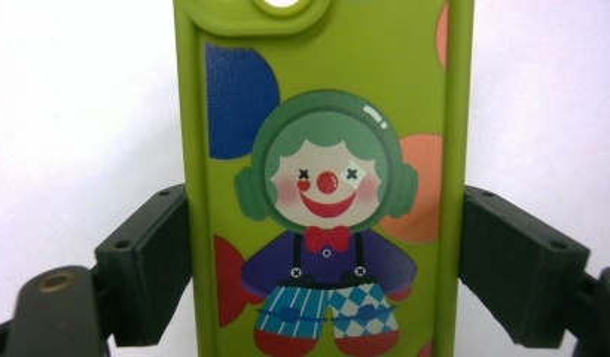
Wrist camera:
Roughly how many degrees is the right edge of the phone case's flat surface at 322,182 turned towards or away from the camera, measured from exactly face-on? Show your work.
Normal (right, down, forward): x=0.01, y=0.13, z=-0.99
Result: 4 degrees away

